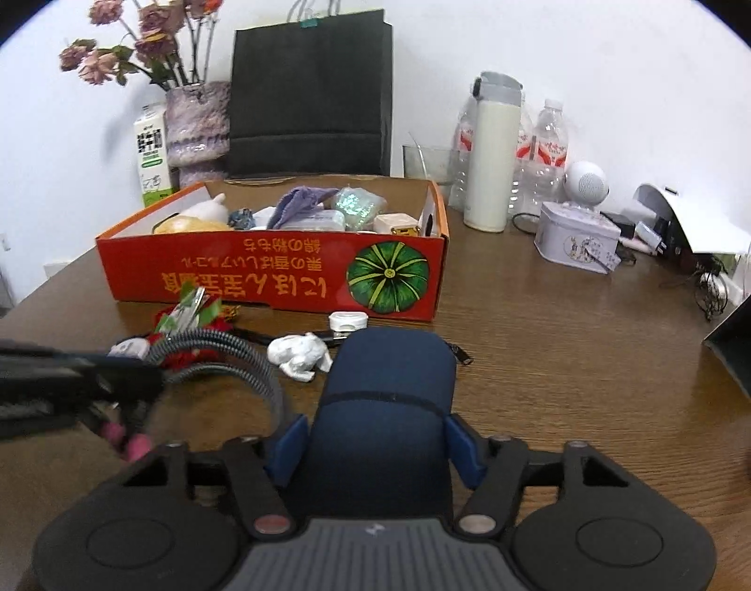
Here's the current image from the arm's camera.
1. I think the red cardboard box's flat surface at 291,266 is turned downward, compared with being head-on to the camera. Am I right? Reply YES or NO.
YES
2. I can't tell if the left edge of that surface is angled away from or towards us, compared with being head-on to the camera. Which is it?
Away from us
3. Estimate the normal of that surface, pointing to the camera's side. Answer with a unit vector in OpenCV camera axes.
(-0.10, 0.54, -0.84)
